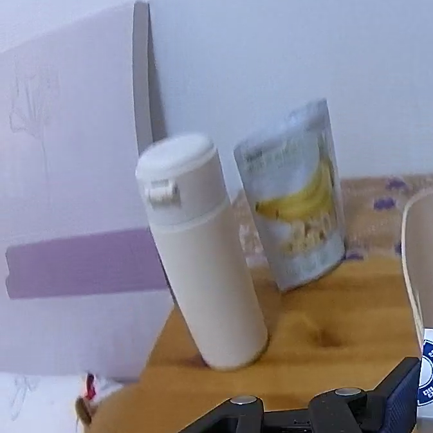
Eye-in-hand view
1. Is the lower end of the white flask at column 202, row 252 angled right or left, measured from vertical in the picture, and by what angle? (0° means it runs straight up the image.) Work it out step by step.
Ends: lower column 244, row 365; upper column 172, row 136
Result: right by 17°
